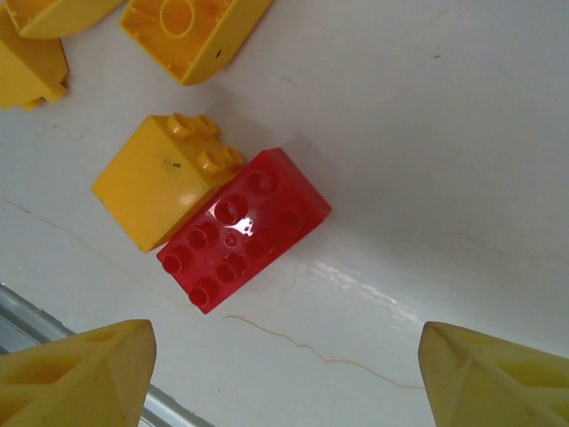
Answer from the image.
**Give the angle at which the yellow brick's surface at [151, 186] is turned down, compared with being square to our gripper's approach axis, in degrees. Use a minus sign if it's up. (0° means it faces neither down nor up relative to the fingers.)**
-13

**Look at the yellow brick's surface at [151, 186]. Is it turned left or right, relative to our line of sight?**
Left.

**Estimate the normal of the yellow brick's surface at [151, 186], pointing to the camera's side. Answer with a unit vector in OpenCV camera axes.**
x=-0.28, y=0.22, z=-0.93

